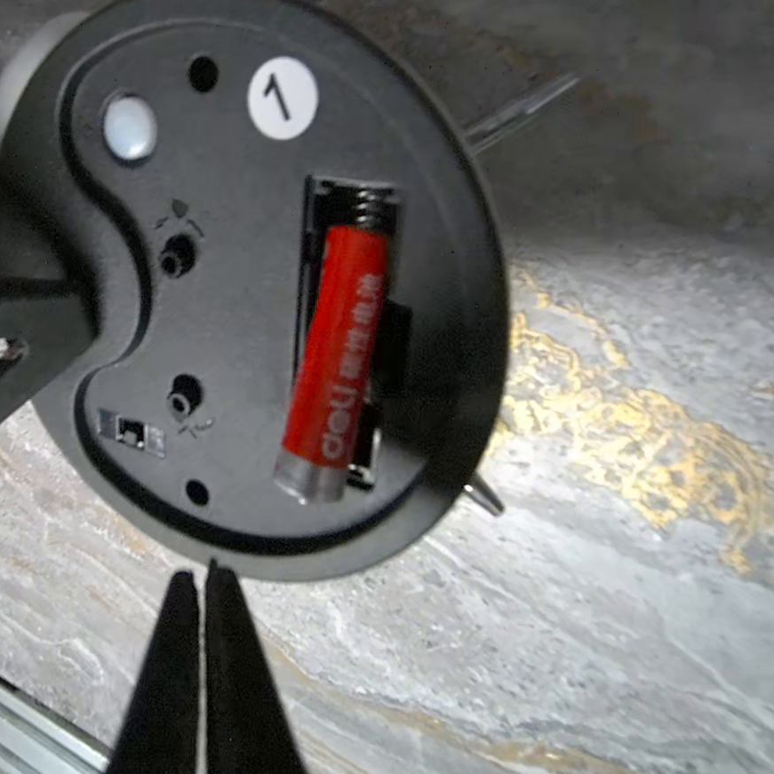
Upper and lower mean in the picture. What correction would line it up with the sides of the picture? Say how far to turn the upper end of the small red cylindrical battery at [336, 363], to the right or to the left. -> turn it to the left by 12 degrees
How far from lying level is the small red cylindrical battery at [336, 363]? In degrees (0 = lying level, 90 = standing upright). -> 24 degrees
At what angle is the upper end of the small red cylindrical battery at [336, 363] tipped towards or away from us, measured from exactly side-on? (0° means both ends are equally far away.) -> towards us by 2 degrees
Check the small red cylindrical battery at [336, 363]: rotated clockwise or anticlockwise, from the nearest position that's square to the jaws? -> clockwise
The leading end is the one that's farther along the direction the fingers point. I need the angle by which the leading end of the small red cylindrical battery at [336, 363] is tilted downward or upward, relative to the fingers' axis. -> upward by 60 degrees
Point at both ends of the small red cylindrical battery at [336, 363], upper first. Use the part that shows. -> [364, 228] and [307, 504]
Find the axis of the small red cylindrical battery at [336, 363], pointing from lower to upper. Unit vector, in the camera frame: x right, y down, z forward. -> [0.23, -0.97, -0.05]
